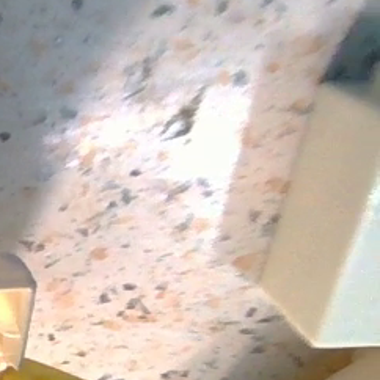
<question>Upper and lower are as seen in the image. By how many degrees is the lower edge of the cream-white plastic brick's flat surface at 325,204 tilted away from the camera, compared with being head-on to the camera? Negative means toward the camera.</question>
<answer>4</answer>
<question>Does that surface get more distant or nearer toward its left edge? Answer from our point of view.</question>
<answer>more distant</answer>
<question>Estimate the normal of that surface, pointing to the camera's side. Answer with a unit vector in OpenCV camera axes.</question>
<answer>[-0.87, 0.04, -0.49]</answer>
